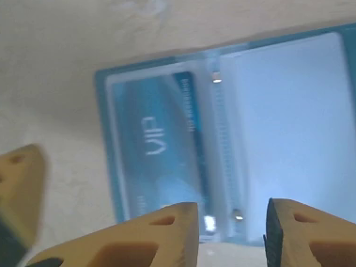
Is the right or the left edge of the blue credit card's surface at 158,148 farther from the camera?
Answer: Left
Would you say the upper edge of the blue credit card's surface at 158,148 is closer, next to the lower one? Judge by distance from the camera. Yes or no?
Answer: Yes
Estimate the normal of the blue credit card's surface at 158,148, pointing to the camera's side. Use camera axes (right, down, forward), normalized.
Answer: (-0.50, 0.20, -0.84)
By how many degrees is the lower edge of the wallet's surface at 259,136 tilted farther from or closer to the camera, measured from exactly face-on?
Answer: Farther by 12°
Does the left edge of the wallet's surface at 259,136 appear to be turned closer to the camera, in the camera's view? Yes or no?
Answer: No
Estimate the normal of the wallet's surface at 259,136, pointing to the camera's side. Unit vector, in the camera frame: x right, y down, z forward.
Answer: (-0.48, 0.19, -0.86)
